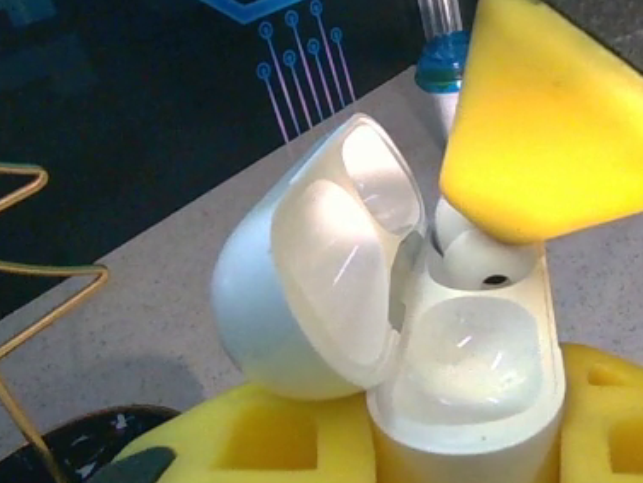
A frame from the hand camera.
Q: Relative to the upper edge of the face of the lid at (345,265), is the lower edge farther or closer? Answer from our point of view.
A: Closer.
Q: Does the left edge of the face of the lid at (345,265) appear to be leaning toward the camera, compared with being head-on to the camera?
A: Yes.
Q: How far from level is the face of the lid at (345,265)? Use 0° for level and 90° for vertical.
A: 66°.
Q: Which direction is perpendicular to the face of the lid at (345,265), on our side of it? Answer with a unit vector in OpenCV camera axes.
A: x=0.76, y=-0.49, z=-0.43
